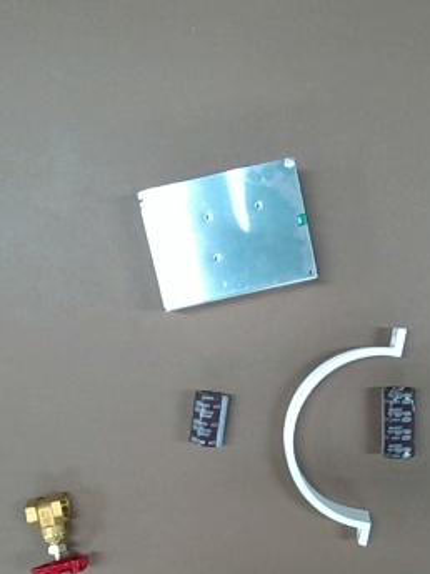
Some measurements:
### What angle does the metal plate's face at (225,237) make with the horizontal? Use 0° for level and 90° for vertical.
2°.

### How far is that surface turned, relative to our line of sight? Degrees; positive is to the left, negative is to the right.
0

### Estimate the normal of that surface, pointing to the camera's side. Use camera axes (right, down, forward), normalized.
[-0.02, 0.02, -1.00]

